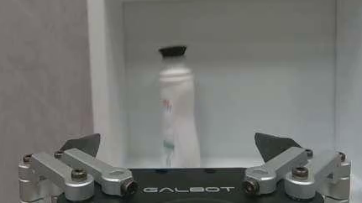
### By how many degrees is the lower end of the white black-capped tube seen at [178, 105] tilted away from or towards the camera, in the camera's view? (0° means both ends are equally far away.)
Away by 8°

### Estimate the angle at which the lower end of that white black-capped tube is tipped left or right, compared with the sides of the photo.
Right by 5°

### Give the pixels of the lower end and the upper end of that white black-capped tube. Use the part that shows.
[183, 168] and [172, 45]

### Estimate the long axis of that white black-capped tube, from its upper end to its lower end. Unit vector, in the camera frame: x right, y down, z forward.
x=0.09, y=0.99, z=0.12

